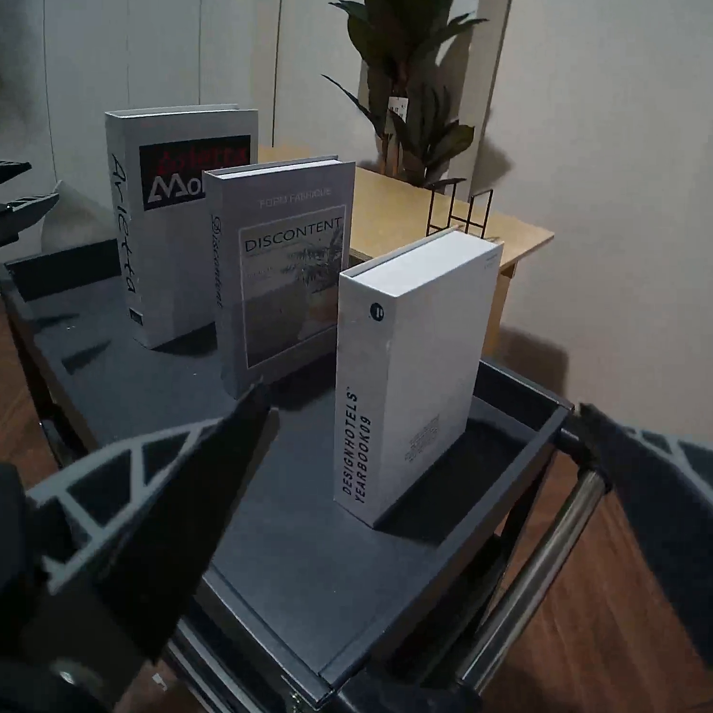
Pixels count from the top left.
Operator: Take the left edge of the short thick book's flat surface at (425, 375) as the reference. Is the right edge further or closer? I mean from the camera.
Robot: further
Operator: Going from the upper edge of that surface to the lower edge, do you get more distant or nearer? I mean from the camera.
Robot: more distant
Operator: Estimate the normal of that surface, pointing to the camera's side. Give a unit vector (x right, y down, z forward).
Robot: (0.73, 0.42, -0.54)
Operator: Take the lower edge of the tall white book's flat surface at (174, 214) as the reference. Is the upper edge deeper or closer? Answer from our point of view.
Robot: closer
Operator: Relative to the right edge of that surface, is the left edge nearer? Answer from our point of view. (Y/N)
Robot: Y
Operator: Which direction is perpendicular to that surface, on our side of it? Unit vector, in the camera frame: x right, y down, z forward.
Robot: (0.76, 0.44, -0.47)
